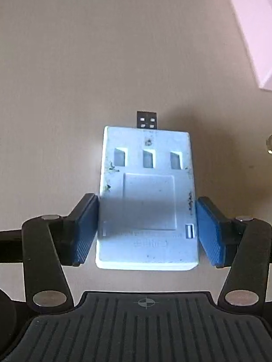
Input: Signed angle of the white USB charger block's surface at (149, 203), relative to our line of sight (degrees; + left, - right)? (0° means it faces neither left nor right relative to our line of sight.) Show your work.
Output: Normal (right, down, forward): [0.09, -0.42, -0.90]
Result: -7
